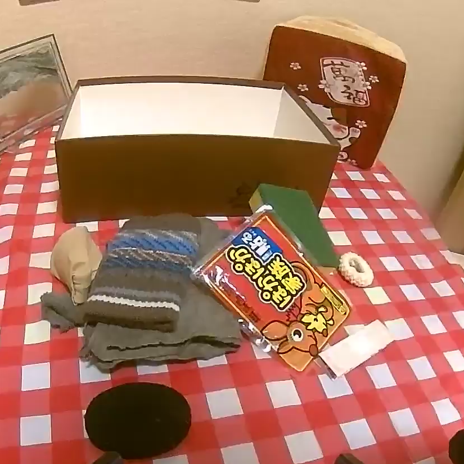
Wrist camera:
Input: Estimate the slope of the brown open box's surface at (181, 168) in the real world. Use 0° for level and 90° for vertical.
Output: 88 degrees
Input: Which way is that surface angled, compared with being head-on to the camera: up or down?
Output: Down
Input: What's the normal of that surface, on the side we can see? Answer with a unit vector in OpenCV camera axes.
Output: (0.18, 0.62, -0.76)
